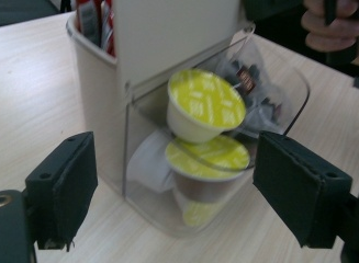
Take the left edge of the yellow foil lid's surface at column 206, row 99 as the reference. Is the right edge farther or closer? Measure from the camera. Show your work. Normal (right, down, forward): (0.29, -0.62, -0.73)
Result: Farther.
